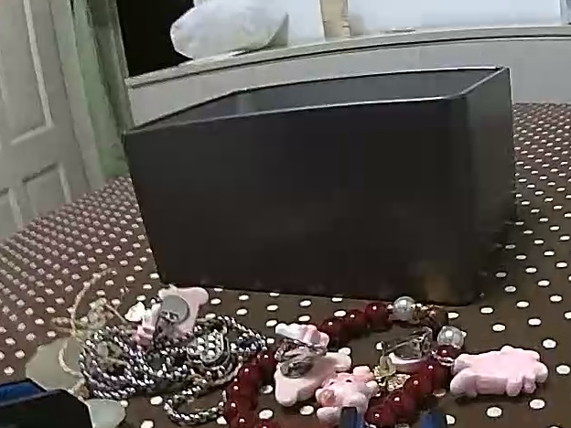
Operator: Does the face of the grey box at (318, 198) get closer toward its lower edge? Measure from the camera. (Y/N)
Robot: N
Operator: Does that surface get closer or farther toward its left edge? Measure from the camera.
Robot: Farther.
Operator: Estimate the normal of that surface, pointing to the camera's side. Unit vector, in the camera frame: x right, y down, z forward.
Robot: (-0.49, 0.36, -0.79)
